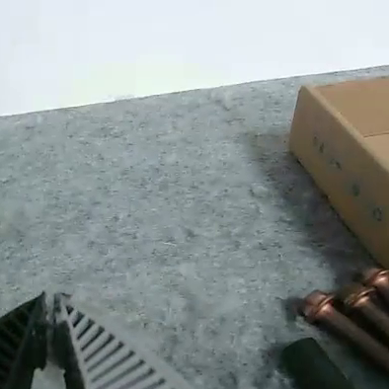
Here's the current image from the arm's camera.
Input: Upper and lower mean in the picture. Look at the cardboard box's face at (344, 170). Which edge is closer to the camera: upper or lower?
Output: Upper.
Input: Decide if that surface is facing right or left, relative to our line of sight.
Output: Left.
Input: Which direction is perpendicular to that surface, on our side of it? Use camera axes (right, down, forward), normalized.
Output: [-0.97, 0.11, -0.22]
